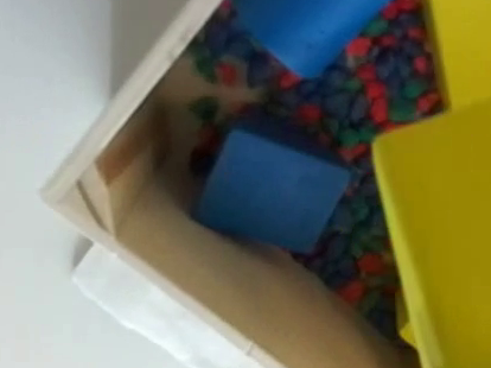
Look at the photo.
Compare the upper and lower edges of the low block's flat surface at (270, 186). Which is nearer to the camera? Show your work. Normal (right, down, forward): (0.03, 0.53, -0.85)
Result: The upper edge
